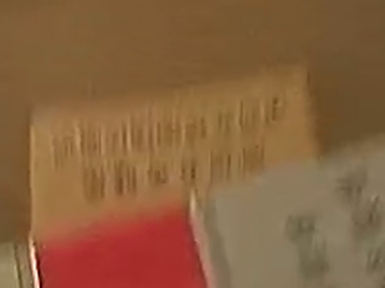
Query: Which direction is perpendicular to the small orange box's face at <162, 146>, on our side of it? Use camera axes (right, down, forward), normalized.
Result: (-0.14, -0.58, -0.80)
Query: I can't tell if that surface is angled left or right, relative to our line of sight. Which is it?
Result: Left
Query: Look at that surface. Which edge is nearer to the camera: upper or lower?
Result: Lower
